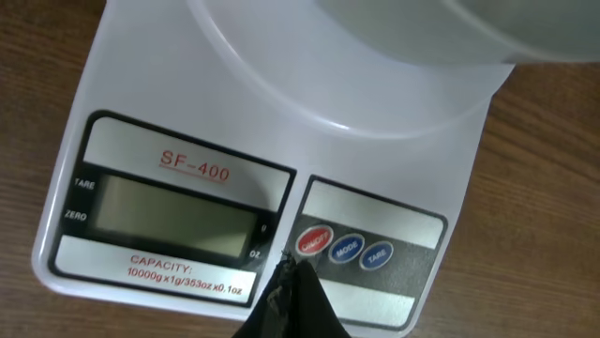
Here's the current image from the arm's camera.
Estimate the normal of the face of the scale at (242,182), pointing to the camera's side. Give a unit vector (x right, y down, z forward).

[0.26, 0.13, -0.96]

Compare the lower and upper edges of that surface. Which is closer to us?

Upper

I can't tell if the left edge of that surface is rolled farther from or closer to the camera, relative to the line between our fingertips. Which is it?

Closer

